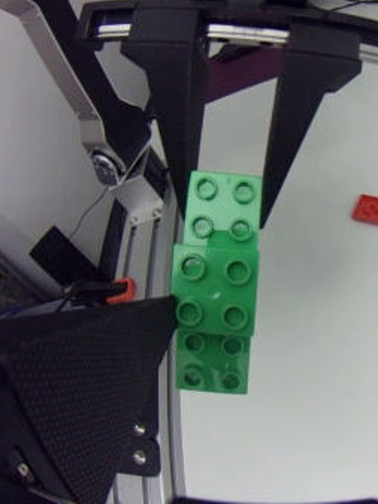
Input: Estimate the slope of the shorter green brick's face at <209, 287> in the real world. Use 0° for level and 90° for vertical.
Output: 40°
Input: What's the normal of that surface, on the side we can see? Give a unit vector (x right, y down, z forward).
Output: [-0.06, -0.08, -1.00]
